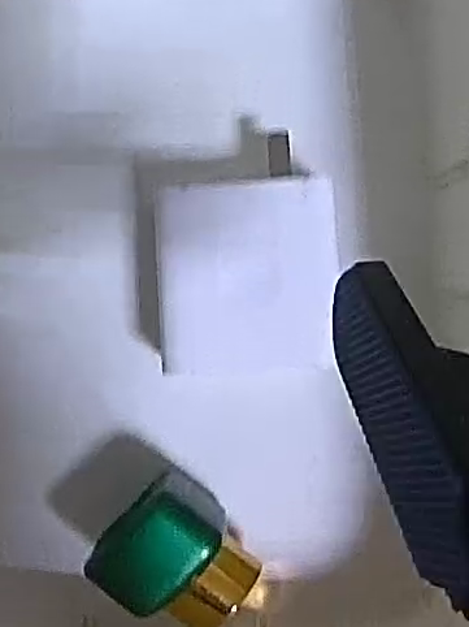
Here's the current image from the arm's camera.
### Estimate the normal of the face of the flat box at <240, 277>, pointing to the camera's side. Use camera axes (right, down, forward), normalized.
[-0.02, 0.06, -1.00]

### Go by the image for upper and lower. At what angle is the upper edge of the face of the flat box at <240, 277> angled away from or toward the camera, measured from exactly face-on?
Toward the camera by 1 degree.

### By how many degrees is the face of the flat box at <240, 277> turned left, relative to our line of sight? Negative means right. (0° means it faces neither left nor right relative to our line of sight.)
1

